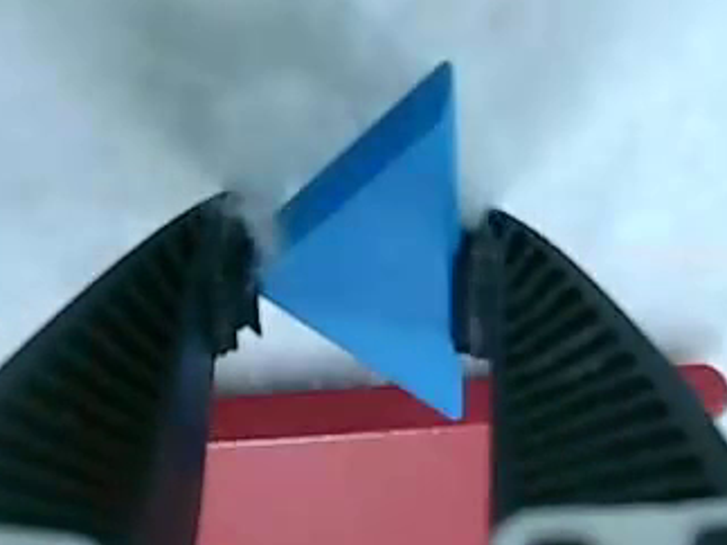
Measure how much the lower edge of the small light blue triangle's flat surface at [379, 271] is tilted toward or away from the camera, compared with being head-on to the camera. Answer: 34° away from the camera
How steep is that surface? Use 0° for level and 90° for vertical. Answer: 2°
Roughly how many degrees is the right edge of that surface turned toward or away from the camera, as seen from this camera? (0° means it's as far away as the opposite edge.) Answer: 2° away from the camera
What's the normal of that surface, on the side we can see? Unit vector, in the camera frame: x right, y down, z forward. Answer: [0.02, 0.56, -0.83]
